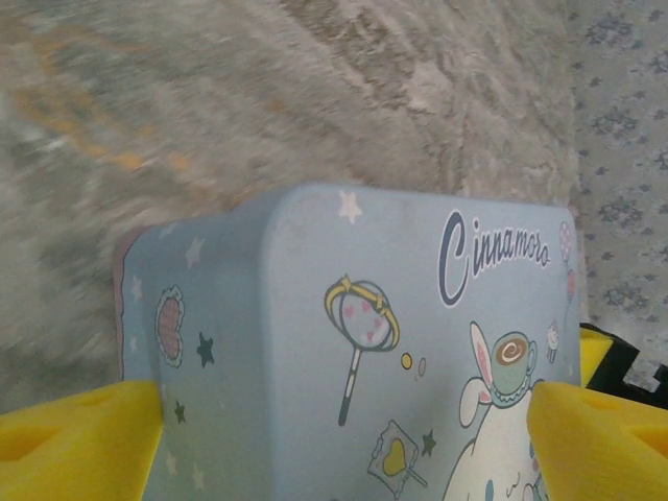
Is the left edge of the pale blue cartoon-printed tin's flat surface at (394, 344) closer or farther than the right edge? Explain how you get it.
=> Normal (right, down, forward): (0.67, 0.00, -0.74)
Result: closer
